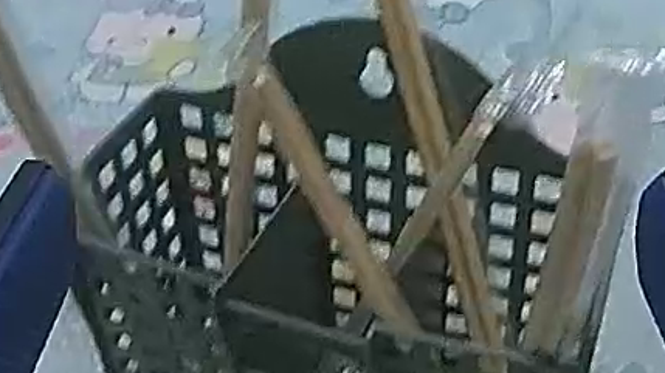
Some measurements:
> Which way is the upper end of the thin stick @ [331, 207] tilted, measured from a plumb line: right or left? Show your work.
Ends: upper [257, 70]; lower [408, 341]
Axis, lower to upper (right, down, forward): (-0.42, -0.79, -0.45)
Up: (-0.05, -0.77, -0.64)
Result: left
